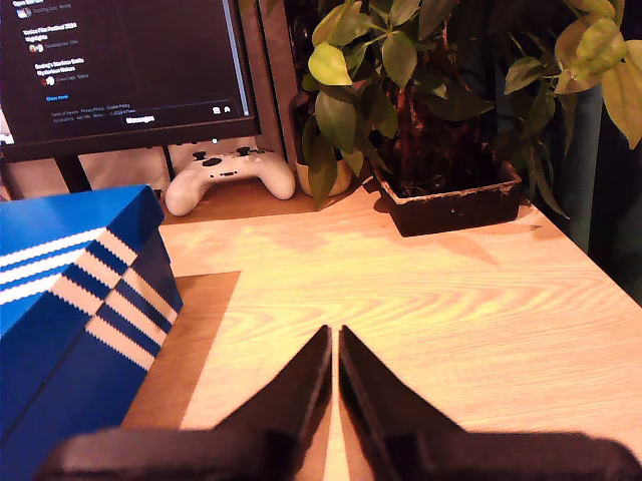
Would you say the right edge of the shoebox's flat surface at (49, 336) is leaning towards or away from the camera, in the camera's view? away
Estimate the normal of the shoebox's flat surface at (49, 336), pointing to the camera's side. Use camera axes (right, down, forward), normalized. [1.00, -0.01, -0.05]
